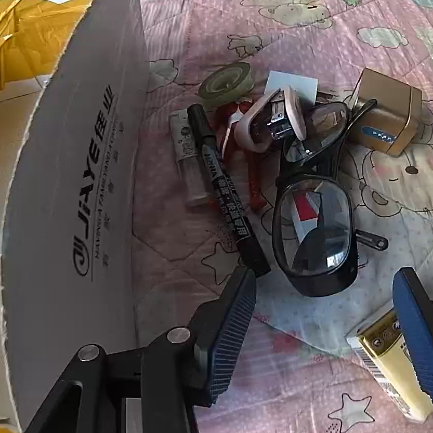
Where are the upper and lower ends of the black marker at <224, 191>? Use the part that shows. <192, 104> and <261, 276>
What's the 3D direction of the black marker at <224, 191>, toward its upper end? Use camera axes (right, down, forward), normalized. [-0.34, -0.86, 0.38]
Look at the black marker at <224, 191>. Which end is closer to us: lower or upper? Lower
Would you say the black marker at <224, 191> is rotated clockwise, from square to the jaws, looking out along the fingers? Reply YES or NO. NO
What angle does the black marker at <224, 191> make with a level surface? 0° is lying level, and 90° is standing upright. 0°
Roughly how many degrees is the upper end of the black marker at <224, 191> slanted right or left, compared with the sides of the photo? 22° left
